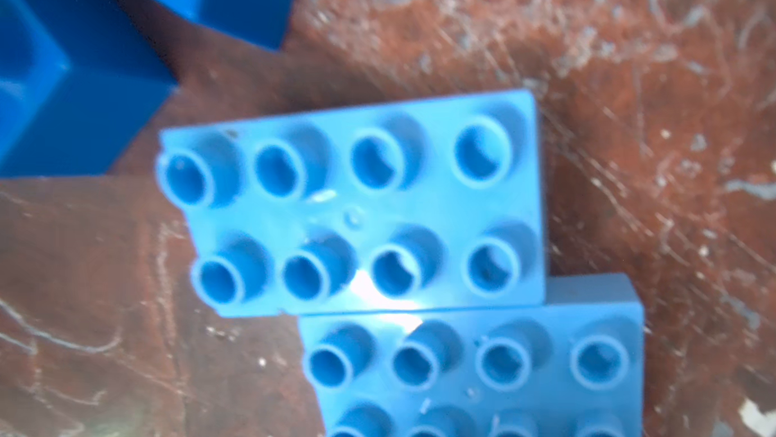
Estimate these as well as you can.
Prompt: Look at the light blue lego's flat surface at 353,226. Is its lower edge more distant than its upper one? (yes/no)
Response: Yes.

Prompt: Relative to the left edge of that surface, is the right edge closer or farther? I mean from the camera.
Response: Closer.

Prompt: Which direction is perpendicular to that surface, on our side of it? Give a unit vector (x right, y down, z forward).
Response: x=-0.43, y=0.13, z=-0.89

